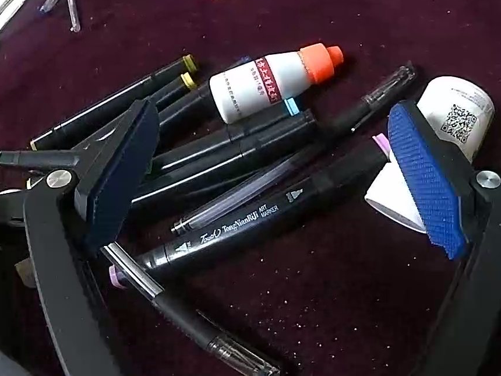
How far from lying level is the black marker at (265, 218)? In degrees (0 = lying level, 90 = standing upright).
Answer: 1 degree
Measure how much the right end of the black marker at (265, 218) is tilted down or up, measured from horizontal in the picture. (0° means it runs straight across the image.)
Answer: up by 26 degrees
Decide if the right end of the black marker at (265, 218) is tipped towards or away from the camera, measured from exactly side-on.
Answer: towards
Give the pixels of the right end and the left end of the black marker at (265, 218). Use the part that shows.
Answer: (383, 150) and (140, 268)
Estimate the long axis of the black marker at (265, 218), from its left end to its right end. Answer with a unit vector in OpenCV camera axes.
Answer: x=0.87, y=-0.46, z=-0.19
